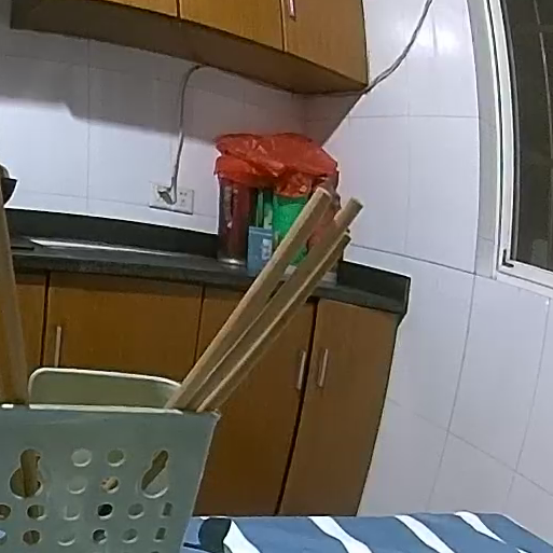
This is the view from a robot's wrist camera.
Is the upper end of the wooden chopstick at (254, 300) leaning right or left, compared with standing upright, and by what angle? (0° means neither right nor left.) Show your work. Ends: upper (328, 190); lower (174, 408)
Axis, lower to upper (right, down, forward): x=0.59, y=-0.77, z=-0.25
Up: x=0.16, y=-0.99, z=-0.02
Result: 28° right.
